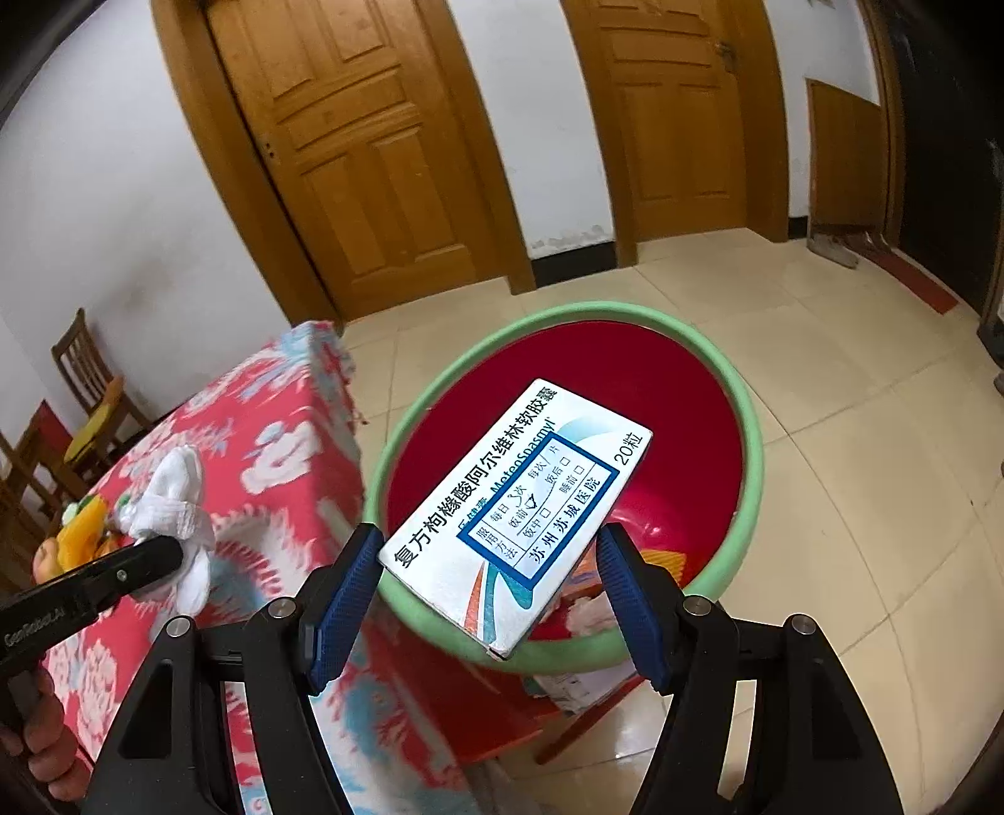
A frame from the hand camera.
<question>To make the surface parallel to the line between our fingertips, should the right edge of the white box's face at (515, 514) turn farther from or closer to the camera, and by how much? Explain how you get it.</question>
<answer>Normal (right, down, forward): x=-0.07, y=-0.66, z=-0.75
Line between the fingertips: x=1.00, y=0.00, z=0.03
Result: turn it farther from the camera by 5°</answer>
